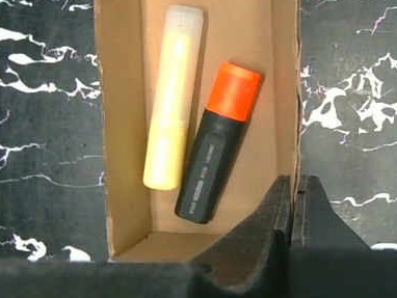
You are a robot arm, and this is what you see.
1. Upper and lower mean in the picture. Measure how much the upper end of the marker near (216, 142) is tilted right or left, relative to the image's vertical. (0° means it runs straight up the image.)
19 deg right.
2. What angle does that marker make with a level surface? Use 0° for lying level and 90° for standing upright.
2 deg.
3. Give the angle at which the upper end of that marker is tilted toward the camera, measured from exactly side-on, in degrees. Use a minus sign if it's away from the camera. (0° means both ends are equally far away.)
10
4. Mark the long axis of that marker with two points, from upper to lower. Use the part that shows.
(243, 67) and (189, 220)
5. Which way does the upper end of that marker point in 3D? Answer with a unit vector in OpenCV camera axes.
(0.31, -0.93, -0.20)
